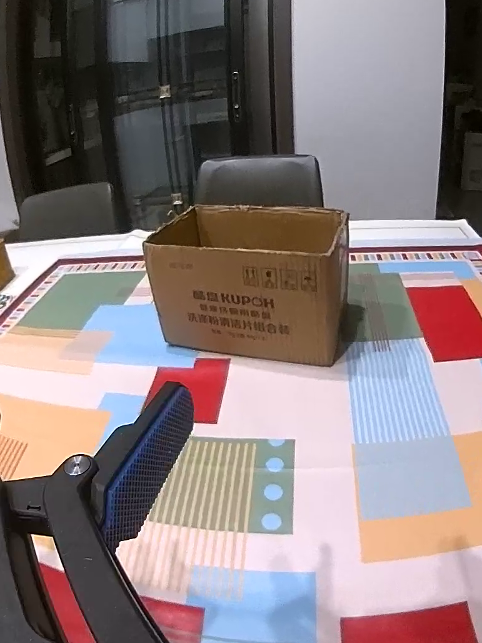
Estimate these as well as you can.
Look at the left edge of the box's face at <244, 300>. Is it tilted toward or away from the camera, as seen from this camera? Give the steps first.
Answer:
Normal (right, down, forward): (-0.37, 0.57, -0.73)
Result: Away.
